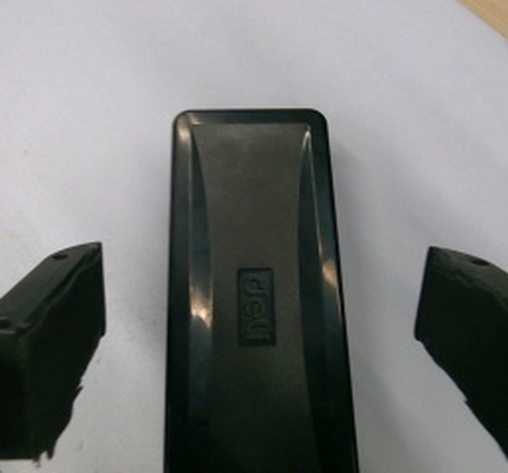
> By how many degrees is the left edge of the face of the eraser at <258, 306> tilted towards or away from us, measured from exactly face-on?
5 degrees towards us
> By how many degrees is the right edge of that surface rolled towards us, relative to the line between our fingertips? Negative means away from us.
1
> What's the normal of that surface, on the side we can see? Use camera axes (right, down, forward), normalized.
[0.07, -0.29, -0.95]
